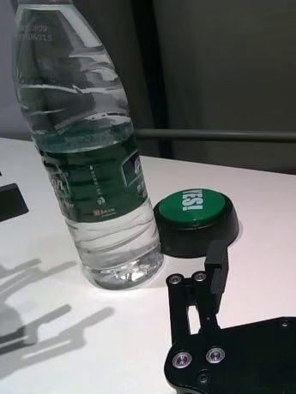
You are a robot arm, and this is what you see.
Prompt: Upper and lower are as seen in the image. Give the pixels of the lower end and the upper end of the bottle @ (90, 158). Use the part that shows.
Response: (131, 286) and (39, 0)

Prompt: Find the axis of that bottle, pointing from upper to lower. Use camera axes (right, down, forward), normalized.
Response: (0.20, 0.88, 0.42)

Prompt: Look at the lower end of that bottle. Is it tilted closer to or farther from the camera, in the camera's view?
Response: Farther

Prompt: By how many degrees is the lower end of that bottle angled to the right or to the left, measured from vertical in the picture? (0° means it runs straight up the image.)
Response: 18 degrees right

